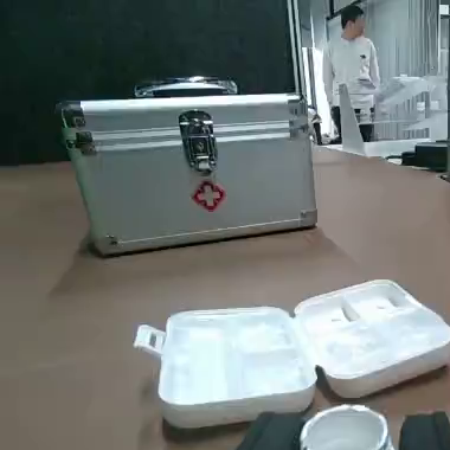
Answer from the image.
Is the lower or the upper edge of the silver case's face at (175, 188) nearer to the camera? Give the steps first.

Normal (right, down, forward): x=0.09, y=0.22, z=-0.97
Result: upper

